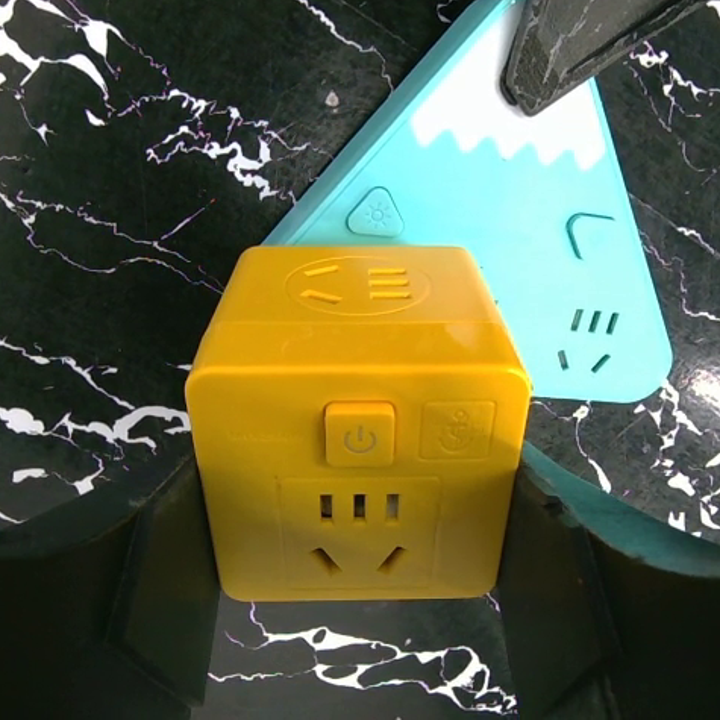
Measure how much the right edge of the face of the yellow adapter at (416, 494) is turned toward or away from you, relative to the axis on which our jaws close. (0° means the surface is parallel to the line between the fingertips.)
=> 2 degrees away from me.
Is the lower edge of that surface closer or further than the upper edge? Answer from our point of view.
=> Further.
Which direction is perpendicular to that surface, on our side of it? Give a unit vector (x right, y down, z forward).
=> [0.02, 0.49, -0.87]
